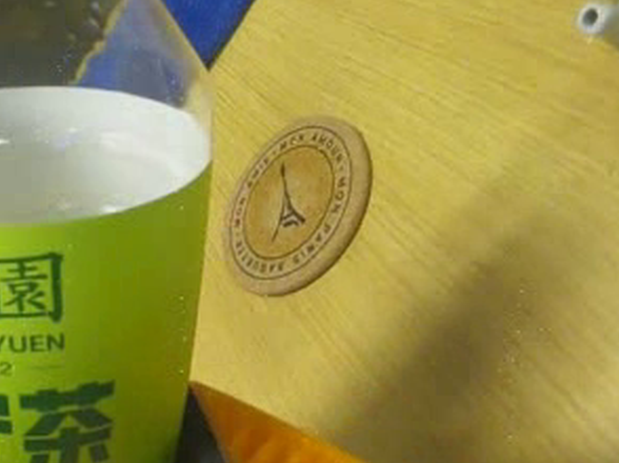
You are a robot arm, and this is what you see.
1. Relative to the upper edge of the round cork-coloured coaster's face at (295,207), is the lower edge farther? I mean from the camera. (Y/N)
N
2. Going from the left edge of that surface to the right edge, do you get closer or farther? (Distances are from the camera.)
closer
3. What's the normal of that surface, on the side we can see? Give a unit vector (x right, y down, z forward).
[-0.68, -0.33, -0.66]
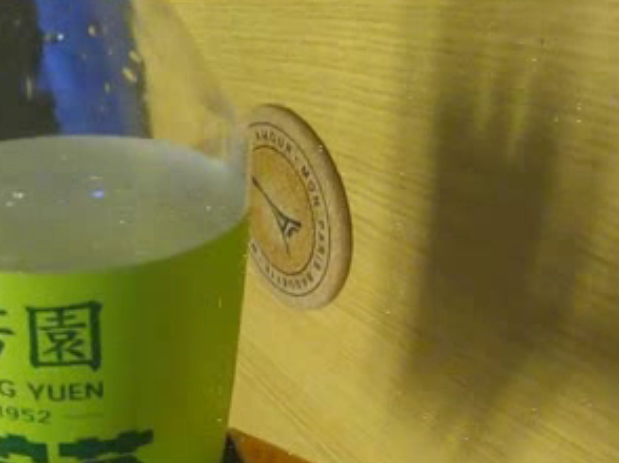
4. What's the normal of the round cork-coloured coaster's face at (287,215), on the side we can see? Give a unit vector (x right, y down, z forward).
[-0.83, 0.25, -0.50]
